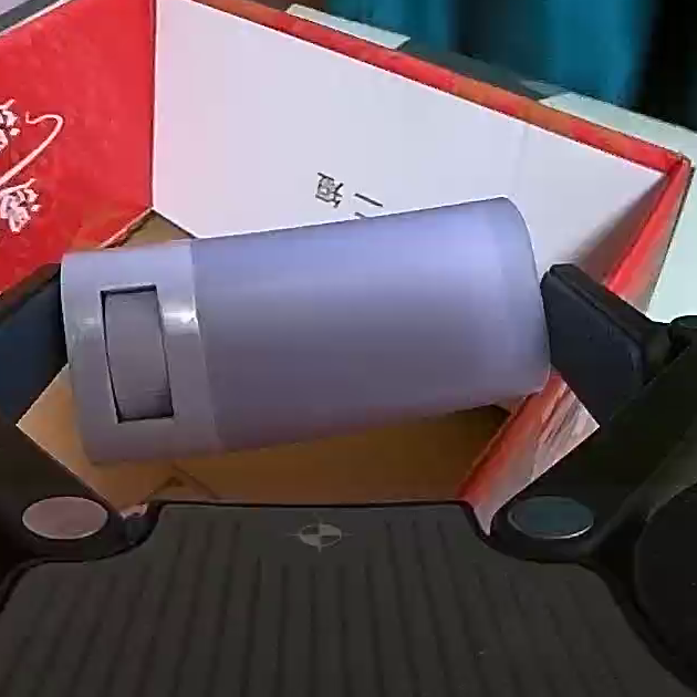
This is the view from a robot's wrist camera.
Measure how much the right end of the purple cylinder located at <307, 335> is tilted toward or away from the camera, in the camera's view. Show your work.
Ends: right <542, 290>; left <69, 366>
Axis, left to right (right, down, forward): [0.98, -0.17, 0.12]
Result: away from the camera by 4°
